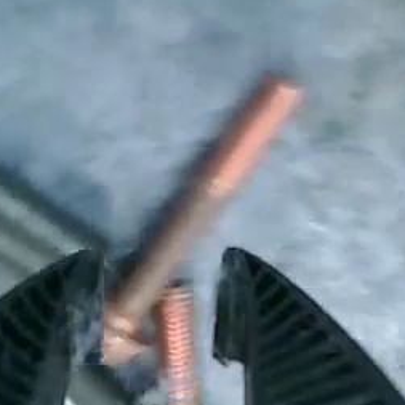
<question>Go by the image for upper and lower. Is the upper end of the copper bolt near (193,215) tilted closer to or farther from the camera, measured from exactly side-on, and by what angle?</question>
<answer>5° closer</answer>
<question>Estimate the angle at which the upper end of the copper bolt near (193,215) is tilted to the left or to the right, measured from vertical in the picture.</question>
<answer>34° right</answer>
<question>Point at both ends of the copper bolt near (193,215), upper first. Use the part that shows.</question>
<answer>(286,80) and (97,355)</answer>
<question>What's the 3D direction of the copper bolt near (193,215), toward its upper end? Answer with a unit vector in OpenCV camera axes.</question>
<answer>(0.57, -0.82, -0.07)</answer>
